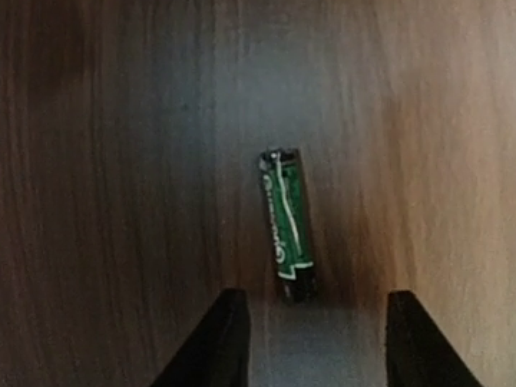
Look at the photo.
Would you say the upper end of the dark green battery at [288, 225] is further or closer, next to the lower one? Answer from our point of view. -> closer
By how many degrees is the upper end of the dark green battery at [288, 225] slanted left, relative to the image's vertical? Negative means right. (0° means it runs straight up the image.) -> 9
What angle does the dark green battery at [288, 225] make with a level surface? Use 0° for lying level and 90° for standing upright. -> 0°
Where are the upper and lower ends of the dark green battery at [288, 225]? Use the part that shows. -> [277, 148] and [300, 301]
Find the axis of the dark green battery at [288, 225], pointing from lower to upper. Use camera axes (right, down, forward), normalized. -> (-0.14, -0.98, -0.12)
